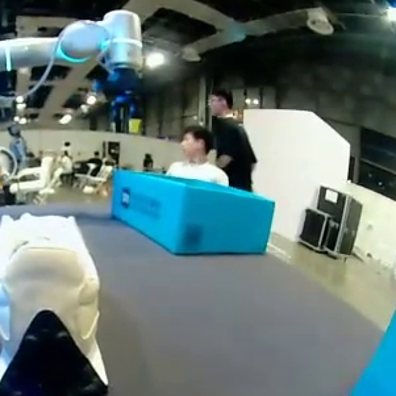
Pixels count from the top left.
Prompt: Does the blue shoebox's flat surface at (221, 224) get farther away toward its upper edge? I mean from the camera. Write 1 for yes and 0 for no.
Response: 0

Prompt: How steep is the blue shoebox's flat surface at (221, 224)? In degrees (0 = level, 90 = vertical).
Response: 90 degrees

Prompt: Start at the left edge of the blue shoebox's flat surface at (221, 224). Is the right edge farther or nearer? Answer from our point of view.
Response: Farther

